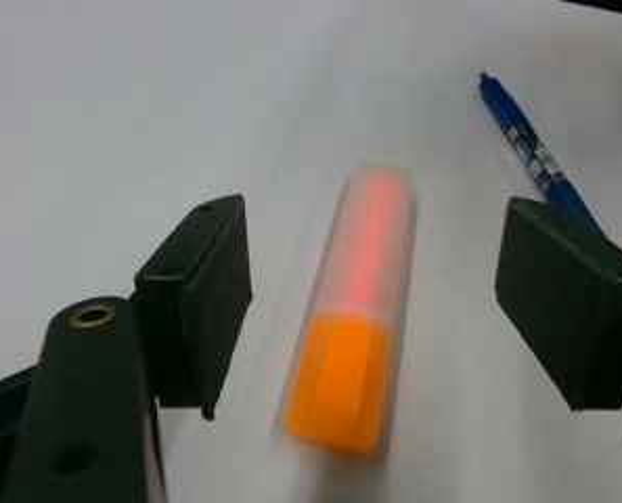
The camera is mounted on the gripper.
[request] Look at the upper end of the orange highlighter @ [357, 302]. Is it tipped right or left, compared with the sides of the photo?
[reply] Right
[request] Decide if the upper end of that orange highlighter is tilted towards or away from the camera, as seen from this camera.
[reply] Away from the camera
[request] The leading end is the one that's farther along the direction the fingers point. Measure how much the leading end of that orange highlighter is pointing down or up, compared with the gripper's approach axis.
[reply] 31 deg up
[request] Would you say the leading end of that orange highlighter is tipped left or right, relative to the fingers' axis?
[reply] Right
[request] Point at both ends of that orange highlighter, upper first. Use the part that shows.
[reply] [384, 165] and [329, 447]
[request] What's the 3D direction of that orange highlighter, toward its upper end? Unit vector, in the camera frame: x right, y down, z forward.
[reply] [0.23, -0.74, 0.63]
